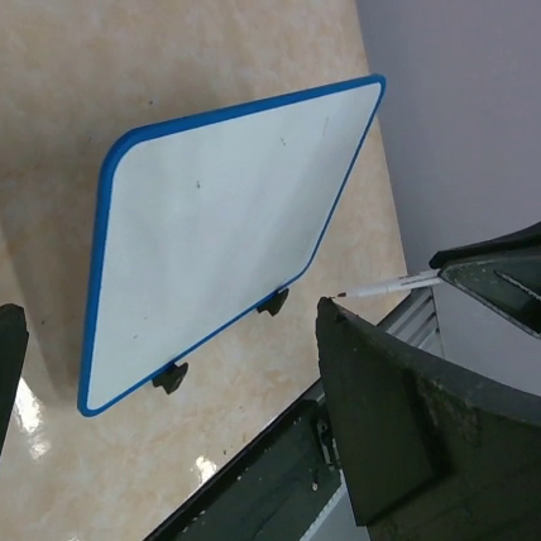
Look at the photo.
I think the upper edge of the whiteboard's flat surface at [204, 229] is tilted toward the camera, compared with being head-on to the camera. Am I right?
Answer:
yes
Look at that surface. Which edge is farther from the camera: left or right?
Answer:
the right edge
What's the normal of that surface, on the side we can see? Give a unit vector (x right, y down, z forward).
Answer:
(0.79, 0.53, -0.32)
